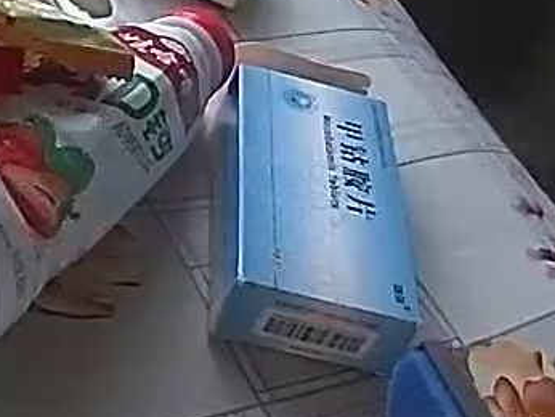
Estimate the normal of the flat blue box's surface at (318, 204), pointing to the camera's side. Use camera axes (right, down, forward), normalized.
[0.36, -0.70, -0.62]
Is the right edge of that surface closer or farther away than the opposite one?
farther away
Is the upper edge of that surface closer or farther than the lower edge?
farther
